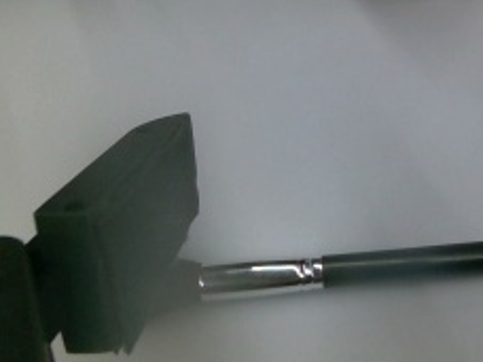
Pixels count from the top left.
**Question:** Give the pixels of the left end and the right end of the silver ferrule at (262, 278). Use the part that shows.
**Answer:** (200, 284) and (321, 273)

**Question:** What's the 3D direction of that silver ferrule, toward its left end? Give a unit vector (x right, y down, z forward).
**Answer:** [-0.96, 0.08, 0.26]

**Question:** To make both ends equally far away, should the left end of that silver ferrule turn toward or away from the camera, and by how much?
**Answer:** turn it toward the camera by 14°

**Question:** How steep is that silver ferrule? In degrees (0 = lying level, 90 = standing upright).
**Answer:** 3°

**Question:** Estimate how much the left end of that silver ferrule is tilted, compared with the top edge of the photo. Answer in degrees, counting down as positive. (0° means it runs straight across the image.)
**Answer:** 5

